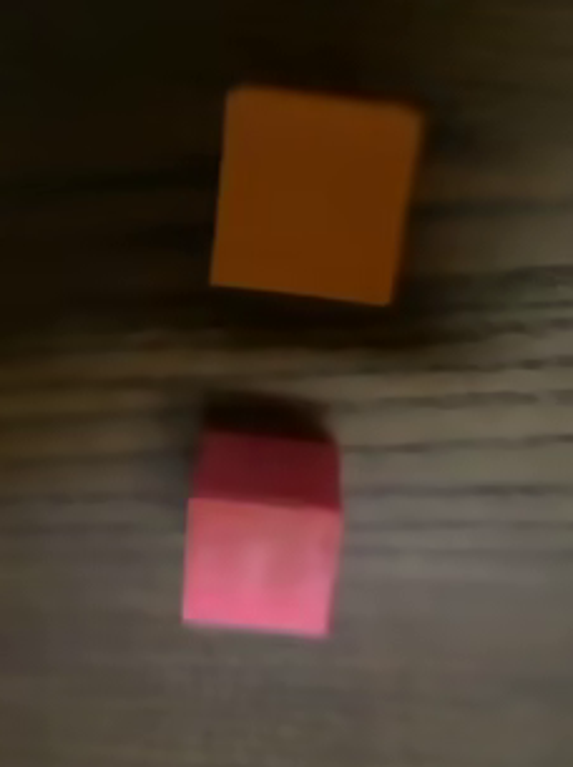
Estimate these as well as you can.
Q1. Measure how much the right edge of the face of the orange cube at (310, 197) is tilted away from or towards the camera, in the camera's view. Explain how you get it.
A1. Normal (right, down, forward): x=0.02, y=0.34, z=-0.94
Result: 3 degrees away from the camera

